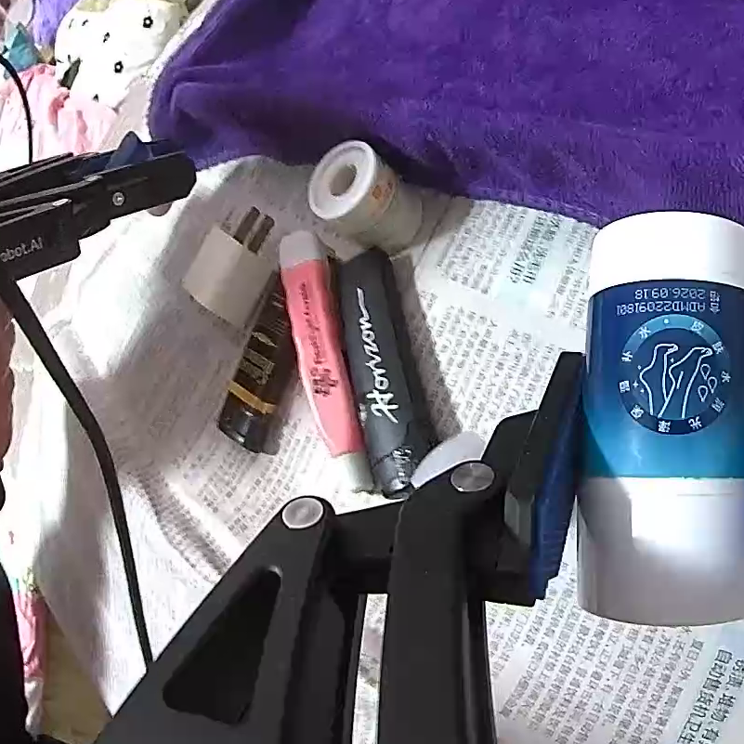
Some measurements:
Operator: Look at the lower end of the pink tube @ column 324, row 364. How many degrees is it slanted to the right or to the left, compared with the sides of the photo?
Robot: To the right by 13°.
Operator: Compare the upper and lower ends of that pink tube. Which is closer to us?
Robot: The lower end.
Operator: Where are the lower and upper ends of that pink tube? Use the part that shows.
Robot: column 361, row 495 and column 300, row 231
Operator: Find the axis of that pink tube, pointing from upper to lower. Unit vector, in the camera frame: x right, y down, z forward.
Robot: x=0.24, y=0.92, z=-0.30
